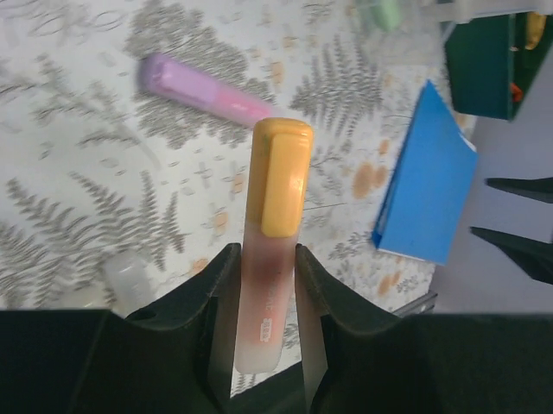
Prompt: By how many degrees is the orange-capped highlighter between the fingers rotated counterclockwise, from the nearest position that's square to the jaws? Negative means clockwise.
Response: -5

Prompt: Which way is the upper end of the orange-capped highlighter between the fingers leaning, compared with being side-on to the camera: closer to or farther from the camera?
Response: closer

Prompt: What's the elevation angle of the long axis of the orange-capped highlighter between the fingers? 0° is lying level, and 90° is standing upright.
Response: 4 degrees

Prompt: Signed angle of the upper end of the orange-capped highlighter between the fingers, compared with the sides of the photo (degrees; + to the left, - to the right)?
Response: -5

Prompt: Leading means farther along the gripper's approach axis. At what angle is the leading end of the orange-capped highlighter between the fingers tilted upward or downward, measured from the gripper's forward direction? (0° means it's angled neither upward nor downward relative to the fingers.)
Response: 62 degrees up

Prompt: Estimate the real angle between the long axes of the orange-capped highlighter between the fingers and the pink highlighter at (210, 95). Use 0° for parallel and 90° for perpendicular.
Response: 73 degrees

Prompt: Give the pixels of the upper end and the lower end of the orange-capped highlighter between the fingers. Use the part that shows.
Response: (281, 118) and (257, 374)

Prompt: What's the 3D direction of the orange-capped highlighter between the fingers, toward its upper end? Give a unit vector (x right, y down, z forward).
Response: x=0.09, y=-0.93, z=-0.36

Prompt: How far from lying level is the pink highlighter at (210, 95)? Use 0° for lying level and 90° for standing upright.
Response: 3 degrees

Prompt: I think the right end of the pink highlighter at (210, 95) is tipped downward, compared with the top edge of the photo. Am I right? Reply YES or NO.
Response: YES

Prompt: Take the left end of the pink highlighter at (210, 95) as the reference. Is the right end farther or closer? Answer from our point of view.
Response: farther

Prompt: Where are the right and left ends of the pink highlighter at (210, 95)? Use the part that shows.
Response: (272, 121) and (141, 68)

